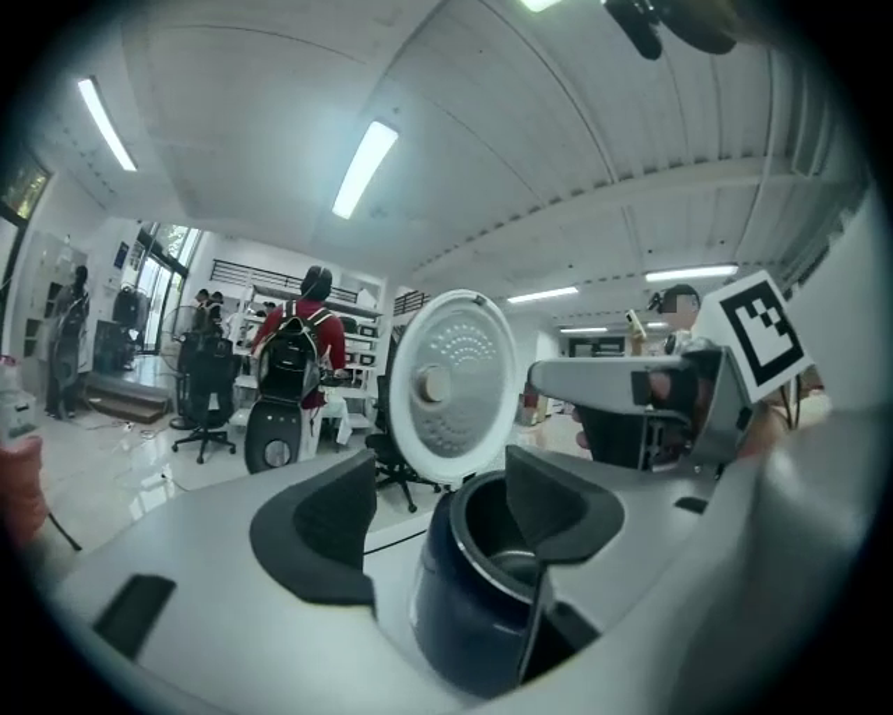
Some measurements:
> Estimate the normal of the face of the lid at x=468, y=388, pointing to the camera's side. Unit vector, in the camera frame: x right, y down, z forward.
x=0.72, y=0.01, z=-0.69
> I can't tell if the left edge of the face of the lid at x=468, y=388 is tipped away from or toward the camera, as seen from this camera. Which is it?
toward
